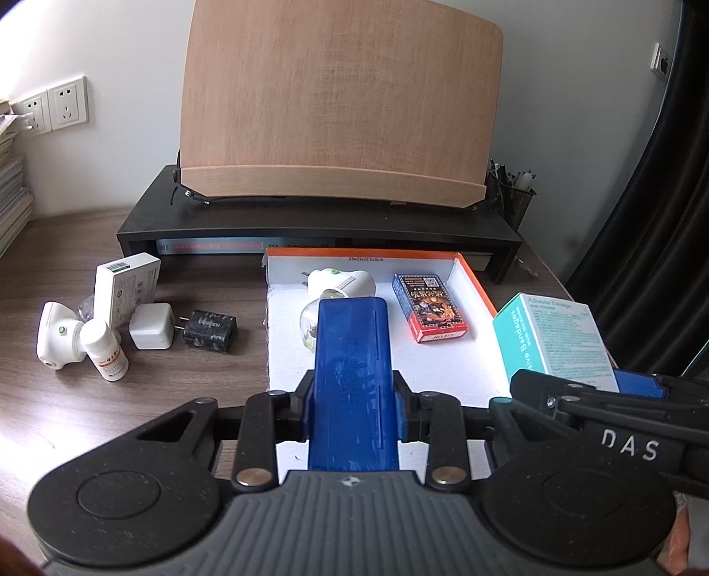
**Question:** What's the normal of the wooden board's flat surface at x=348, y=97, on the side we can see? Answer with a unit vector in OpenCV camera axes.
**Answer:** (0.20, 0.45, -0.87)

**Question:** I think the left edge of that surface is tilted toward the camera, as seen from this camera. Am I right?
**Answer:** yes

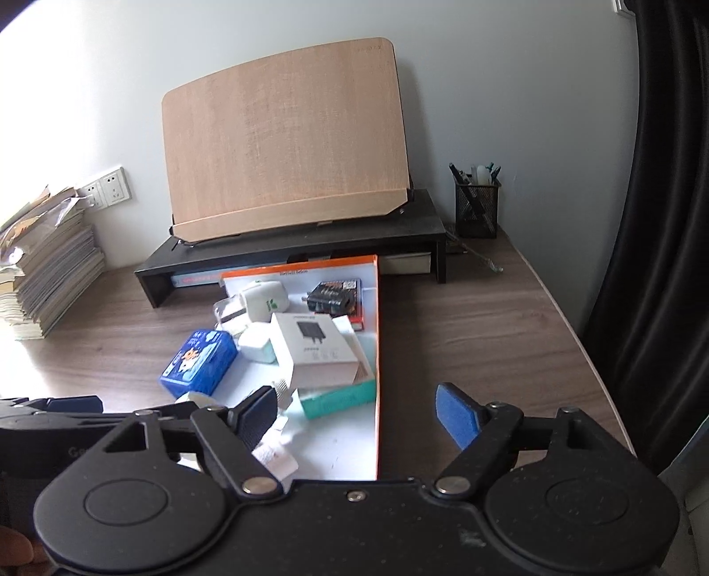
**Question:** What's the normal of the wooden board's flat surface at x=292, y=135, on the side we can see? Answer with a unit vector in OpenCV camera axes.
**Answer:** (-0.10, 0.31, -0.94)

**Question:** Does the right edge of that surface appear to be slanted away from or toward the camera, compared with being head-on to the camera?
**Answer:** toward

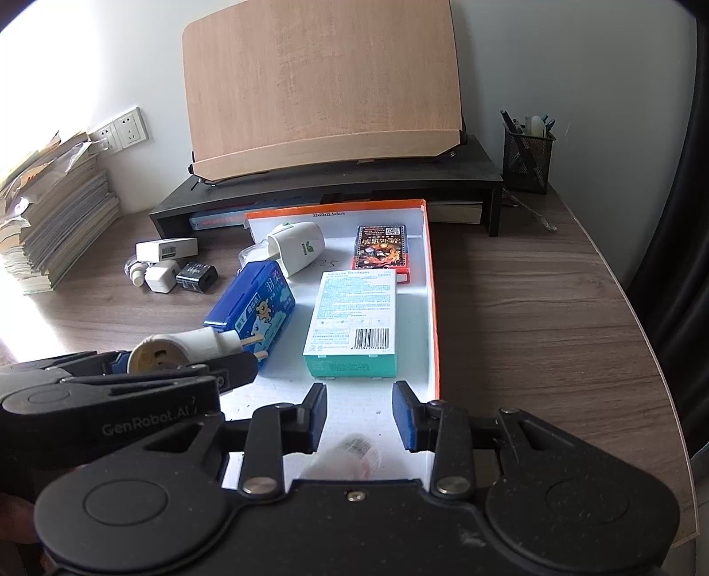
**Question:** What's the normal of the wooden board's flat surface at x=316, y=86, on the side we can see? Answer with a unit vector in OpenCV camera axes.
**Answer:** (-0.17, 0.45, -0.88)

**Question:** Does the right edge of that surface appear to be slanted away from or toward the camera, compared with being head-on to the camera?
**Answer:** toward

